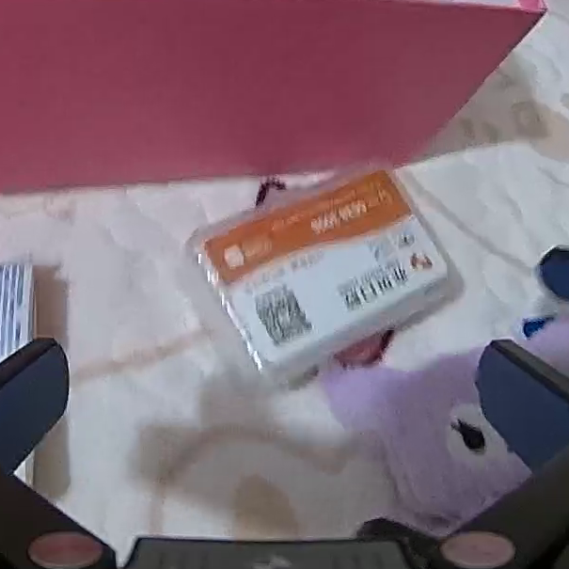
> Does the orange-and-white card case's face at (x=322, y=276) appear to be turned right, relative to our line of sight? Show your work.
Normal (right, down, forward): (0.28, -0.33, -0.90)
Result: yep
